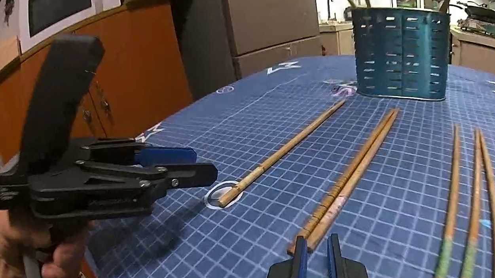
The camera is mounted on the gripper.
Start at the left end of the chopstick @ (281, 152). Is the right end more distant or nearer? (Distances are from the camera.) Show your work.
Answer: Ends: right (344, 101); left (219, 205)
Axis, left to right (right, down, forward): [0.67, -0.46, 0.58]
Result: More distant.
